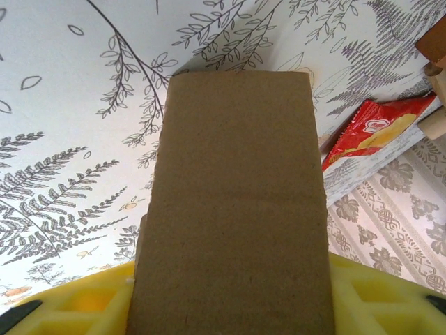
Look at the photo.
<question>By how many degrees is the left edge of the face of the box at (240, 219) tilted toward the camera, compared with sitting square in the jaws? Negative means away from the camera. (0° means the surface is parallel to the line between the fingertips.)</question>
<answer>2</answer>
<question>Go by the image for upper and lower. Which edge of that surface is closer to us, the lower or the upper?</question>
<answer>the lower edge</answer>
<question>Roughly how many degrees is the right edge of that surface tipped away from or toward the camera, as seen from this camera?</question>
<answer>4° away from the camera</answer>
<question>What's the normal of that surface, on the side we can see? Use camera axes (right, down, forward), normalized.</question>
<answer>x=0.00, y=-0.36, z=-0.93</answer>
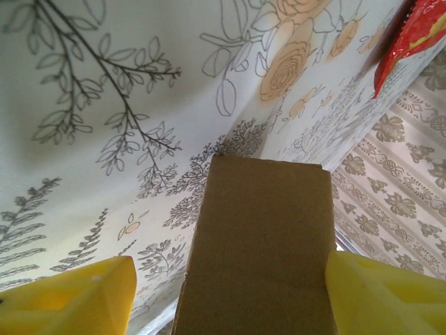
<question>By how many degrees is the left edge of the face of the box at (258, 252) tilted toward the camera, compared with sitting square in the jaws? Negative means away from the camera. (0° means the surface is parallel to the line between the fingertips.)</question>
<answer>5</answer>
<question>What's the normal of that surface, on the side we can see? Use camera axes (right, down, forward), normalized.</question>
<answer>x=0.06, y=-0.51, z=-0.86</answer>
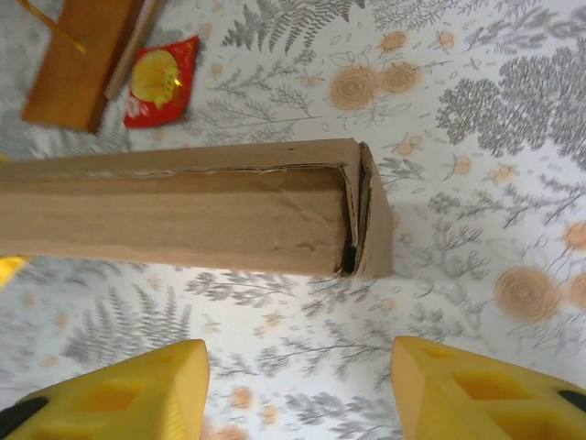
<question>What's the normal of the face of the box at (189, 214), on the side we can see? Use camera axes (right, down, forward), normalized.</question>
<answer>x=-0.37, y=0.09, z=-0.92</answer>
